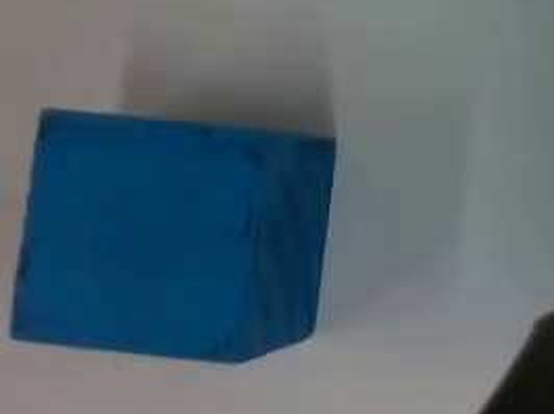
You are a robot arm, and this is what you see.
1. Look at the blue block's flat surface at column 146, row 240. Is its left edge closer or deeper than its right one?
Deeper
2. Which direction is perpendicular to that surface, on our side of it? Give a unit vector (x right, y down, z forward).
(-0.34, -0.01, -0.94)
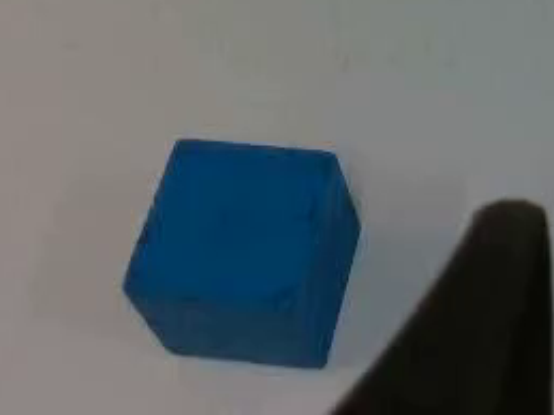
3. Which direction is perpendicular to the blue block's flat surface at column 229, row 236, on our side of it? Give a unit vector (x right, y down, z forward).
(-0.22, -0.47, -0.86)
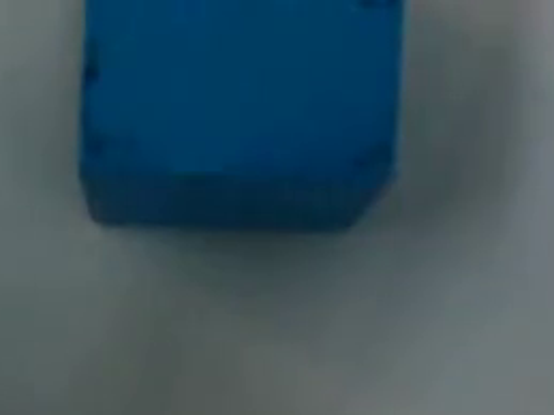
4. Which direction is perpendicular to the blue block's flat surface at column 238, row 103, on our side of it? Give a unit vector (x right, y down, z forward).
(0.02, -0.14, -0.99)
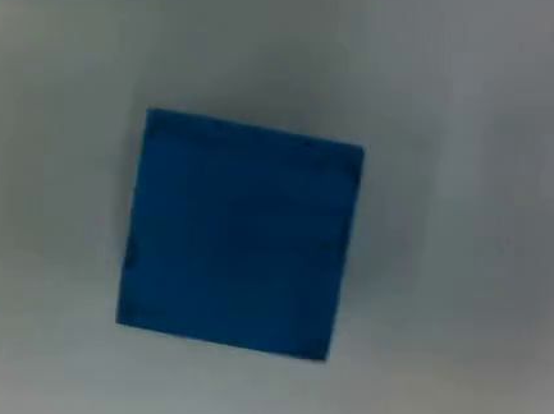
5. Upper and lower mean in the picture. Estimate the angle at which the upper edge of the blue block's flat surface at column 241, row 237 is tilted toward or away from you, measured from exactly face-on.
0 degrees
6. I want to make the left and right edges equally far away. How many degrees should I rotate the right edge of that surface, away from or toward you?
Turn it toward me by 5 degrees
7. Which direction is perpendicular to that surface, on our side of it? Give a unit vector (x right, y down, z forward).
(0.13, -0.04, -0.99)
